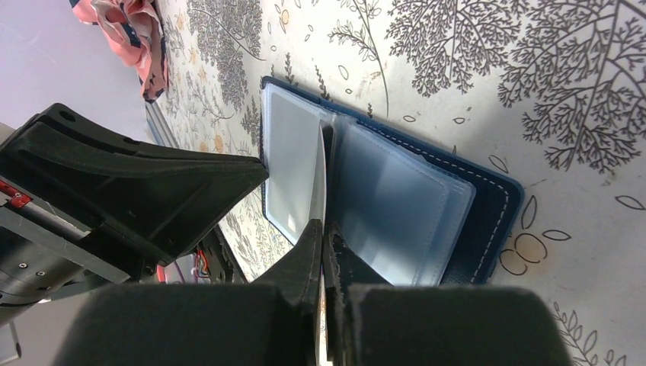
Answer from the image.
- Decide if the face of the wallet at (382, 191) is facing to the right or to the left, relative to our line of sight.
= To the left
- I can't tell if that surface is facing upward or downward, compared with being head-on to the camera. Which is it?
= Downward
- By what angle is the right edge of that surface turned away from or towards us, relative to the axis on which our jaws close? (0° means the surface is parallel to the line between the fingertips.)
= 51 degrees towards us
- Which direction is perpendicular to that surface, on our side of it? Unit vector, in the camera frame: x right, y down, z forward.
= [-0.79, 0.18, -0.59]
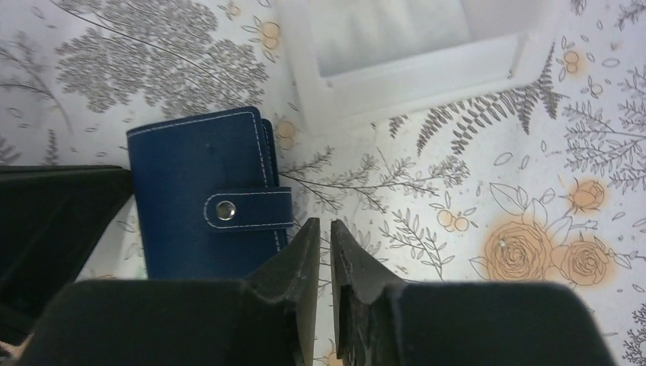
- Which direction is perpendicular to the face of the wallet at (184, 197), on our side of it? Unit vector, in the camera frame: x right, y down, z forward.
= [-0.11, 0.02, -0.99]
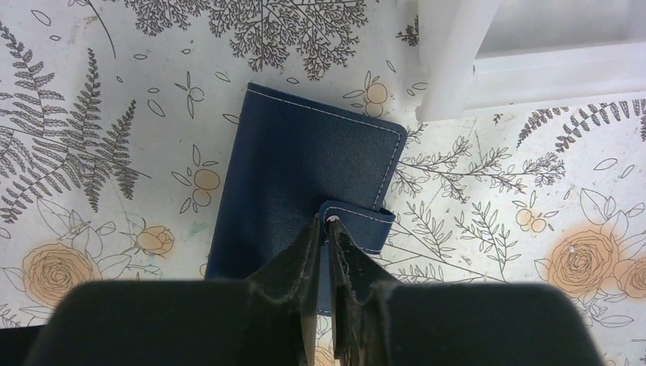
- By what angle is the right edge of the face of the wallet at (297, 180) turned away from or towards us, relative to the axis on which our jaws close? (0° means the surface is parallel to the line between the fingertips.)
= 0 degrees
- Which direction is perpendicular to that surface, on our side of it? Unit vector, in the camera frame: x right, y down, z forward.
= [-0.02, 0.25, -0.97]
